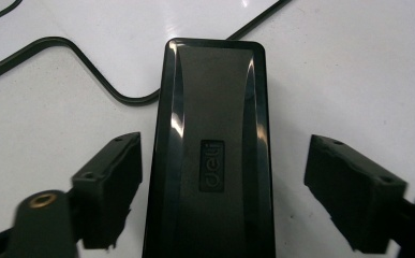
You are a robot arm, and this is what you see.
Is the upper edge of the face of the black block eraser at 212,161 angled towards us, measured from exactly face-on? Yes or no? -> no
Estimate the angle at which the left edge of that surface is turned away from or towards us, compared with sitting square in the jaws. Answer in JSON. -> {"direction": "away", "degrees": 2}
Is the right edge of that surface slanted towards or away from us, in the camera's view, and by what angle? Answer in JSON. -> {"direction": "away", "degrees": 2}
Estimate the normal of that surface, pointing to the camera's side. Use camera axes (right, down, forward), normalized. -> [0.01, -0.34, -0.94]
